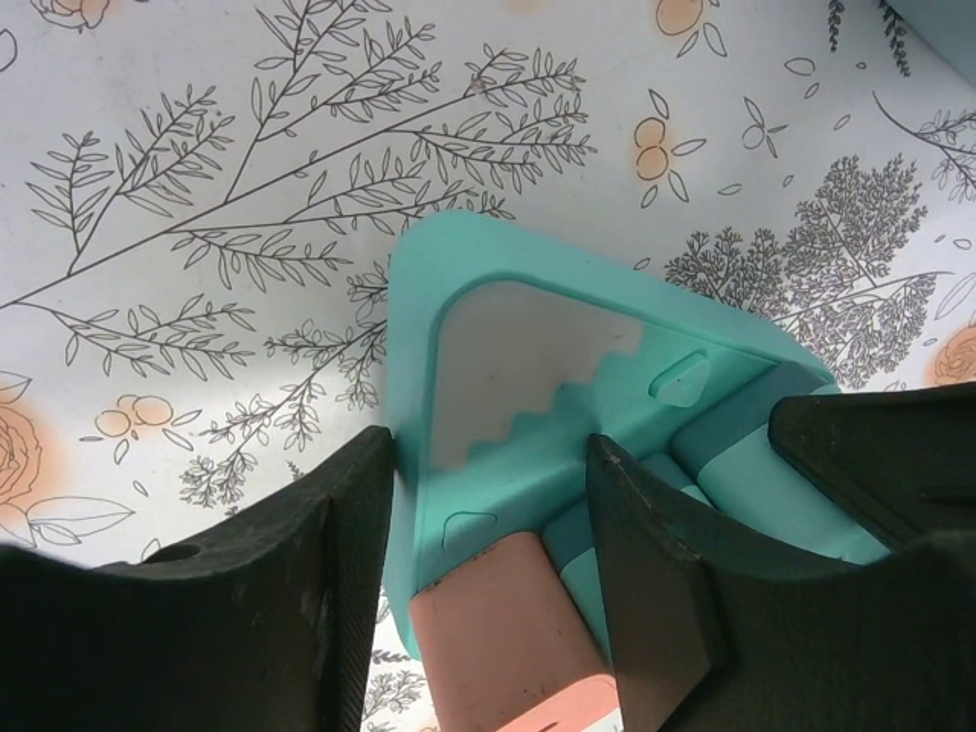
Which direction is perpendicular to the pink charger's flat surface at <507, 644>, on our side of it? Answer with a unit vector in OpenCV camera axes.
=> (-0.35, -0.56, -0.75)
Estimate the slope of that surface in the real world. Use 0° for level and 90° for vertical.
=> 72°
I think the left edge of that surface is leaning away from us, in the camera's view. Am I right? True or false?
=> true
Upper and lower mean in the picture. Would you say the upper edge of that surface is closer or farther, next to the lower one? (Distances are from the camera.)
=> farther
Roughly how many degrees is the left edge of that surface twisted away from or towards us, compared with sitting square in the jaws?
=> 20° away from us
